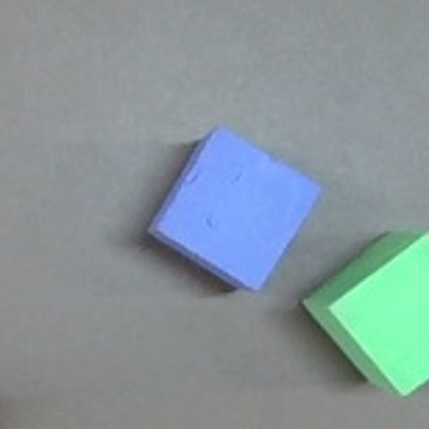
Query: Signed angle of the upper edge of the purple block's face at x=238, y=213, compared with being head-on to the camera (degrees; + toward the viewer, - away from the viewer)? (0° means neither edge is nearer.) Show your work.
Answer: Normal (right, down, forward): [0.11, -0.01, -0.99]
Result: -1
